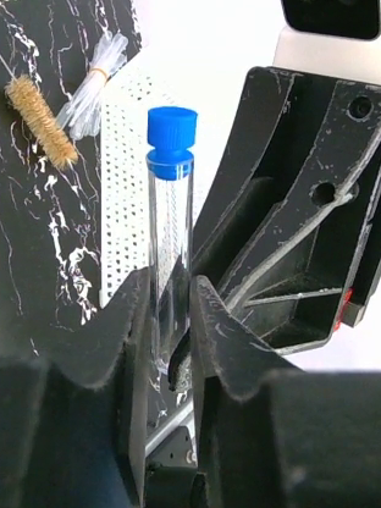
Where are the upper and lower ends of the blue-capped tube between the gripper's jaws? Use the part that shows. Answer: x=170, y=106 and x=171, y=373
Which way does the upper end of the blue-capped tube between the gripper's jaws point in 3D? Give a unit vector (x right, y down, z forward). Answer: (0.02, -0.83, -0.56)
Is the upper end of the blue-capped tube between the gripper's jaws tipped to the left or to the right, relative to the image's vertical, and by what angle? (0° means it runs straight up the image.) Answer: 0 deg
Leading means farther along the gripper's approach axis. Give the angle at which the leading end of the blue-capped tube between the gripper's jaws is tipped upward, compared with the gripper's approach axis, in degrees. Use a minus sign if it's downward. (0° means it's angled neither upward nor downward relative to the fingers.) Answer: 71
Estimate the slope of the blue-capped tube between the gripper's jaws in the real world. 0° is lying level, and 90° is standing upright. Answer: 25 deg
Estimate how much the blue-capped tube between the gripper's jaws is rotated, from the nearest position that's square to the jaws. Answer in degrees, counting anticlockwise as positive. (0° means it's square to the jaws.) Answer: 0
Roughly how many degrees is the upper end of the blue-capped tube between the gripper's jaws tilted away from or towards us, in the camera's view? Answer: Towards us by 35 deg
